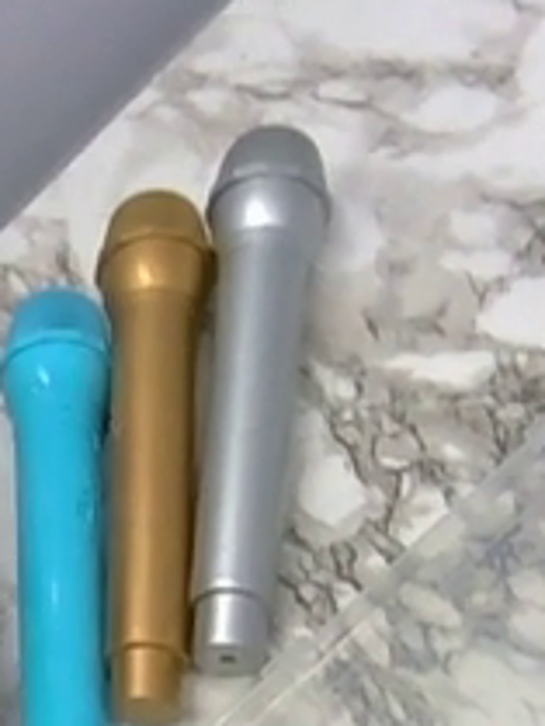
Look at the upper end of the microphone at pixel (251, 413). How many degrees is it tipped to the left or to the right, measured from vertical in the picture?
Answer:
to the right by 5 degrees
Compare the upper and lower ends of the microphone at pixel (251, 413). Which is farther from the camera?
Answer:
the upper end
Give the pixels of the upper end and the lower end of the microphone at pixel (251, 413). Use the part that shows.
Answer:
(276, 126) and (228, 676)
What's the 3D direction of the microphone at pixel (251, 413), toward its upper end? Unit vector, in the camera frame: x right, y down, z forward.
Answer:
x=0.04, y=-0.80, z=0.60
